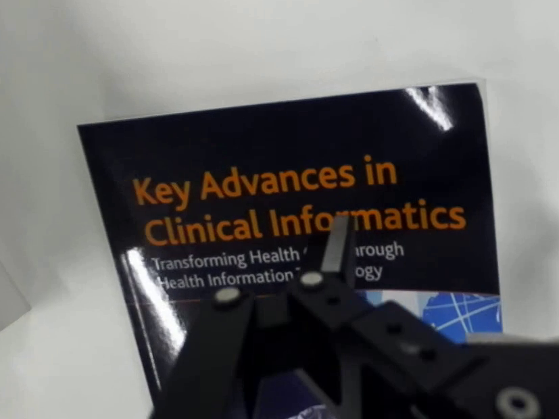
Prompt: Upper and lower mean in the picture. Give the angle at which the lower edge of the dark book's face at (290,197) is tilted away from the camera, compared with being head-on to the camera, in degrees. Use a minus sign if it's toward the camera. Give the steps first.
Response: Normal (right, down, forward): (-0.31, 0.29, -0.90)
Result: 16

